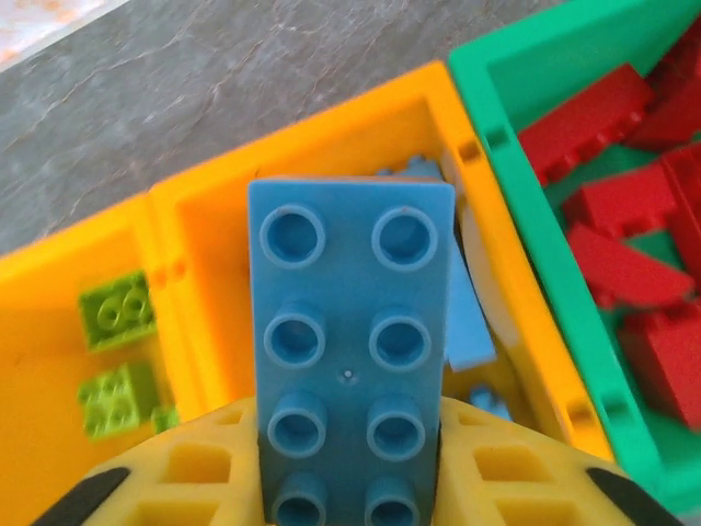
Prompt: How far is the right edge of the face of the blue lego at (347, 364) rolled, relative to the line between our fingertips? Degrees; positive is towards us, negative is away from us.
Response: 2

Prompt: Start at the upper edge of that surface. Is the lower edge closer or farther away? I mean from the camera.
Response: Farther away

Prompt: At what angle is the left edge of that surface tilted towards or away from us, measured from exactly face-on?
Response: 3° away

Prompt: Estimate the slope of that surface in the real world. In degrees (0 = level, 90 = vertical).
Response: 21°

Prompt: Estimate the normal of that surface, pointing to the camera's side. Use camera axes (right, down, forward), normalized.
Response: (-0.04, 0.21, -0.98)

